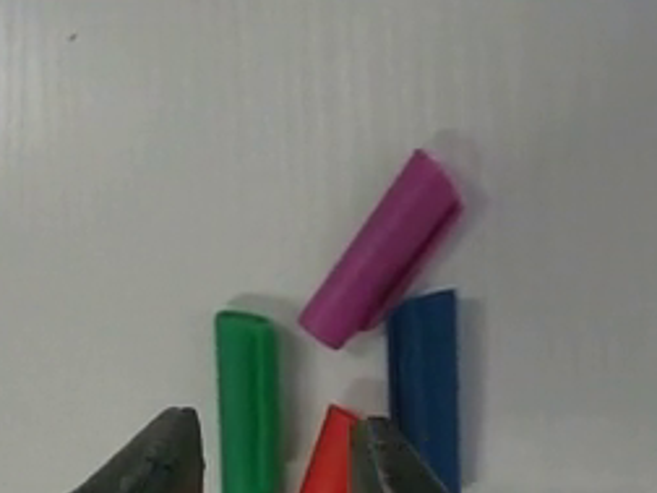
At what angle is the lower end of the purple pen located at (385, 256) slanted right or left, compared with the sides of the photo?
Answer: 37 degrees left
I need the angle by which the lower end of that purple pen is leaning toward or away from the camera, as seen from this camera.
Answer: 2 degrees away from the camera
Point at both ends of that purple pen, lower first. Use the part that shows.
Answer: (322, 340) and (449, 171)
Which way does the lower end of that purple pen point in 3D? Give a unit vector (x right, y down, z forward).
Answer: [-0.59, 0.80, 0.06]
